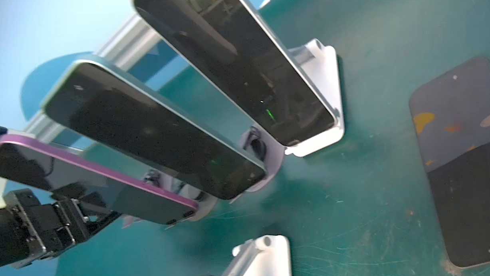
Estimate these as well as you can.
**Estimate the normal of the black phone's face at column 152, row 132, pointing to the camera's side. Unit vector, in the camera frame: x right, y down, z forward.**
x=-0.13, y=0.68, z=-0.72

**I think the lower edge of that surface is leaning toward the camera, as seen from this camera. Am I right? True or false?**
false

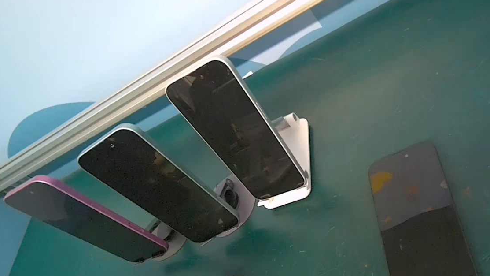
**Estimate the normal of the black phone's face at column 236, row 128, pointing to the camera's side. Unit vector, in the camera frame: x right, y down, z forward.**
x=-0.25, y=0.57, z=-0.78

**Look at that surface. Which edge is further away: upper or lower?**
the lower edge

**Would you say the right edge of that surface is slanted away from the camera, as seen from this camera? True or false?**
false

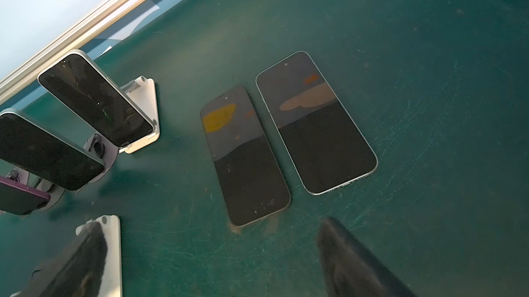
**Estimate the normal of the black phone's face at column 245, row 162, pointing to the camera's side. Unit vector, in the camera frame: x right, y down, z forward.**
x=-0.28, y=-0.24, z=-0.93

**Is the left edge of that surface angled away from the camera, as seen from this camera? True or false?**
true

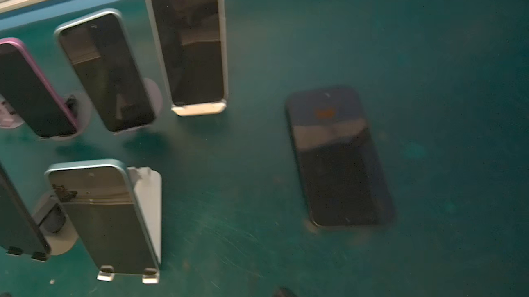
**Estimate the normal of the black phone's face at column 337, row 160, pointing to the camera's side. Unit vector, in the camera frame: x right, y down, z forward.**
x=0.07, y=-0.39, z=-0.92

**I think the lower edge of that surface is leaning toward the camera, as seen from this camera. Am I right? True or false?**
true

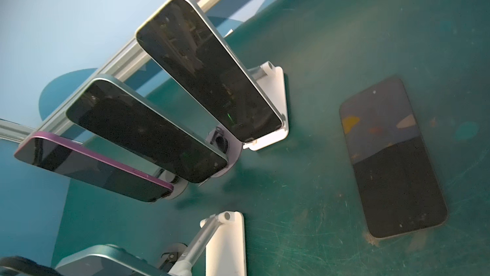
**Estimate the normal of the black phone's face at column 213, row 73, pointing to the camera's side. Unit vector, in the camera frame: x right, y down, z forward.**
x=-0.19, y=0.70, z=-0.69

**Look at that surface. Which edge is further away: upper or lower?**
the lower edge

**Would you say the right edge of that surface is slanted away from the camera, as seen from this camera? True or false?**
false

